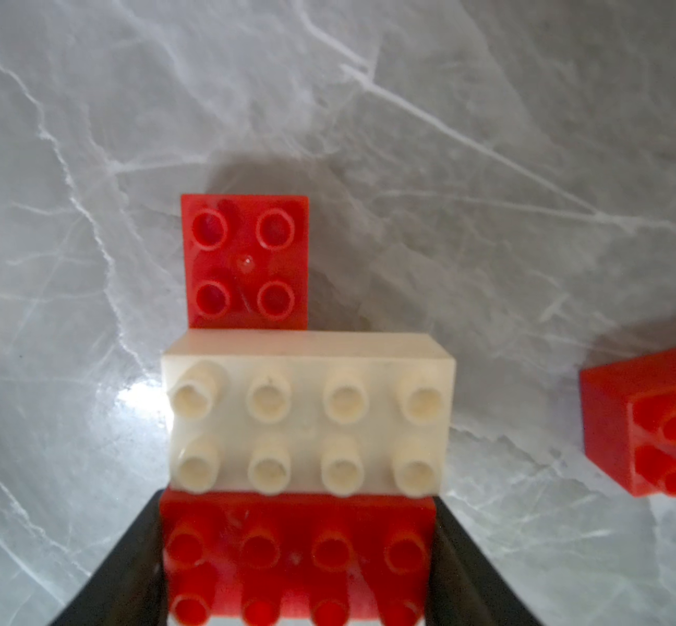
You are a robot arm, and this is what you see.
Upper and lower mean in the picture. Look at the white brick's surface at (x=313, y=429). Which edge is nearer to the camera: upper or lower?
the upper edge
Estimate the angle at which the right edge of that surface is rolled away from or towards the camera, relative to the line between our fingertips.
0°
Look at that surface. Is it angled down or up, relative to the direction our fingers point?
up
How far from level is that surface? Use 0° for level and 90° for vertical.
4°
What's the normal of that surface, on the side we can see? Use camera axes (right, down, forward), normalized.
x=0.10, y=0.17, z=-0.98
